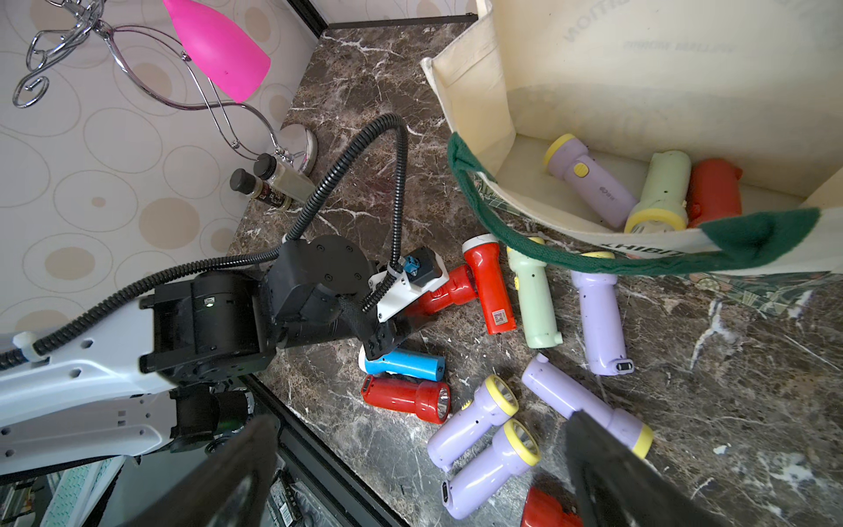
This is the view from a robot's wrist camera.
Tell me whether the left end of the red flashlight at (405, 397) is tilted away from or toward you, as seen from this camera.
Away.
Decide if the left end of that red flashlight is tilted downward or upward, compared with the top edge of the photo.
Up.
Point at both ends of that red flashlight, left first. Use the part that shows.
(361, 388) and (450, 406)
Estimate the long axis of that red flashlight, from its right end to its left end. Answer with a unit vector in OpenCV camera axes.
[-0.88, 0.04, 0.47]
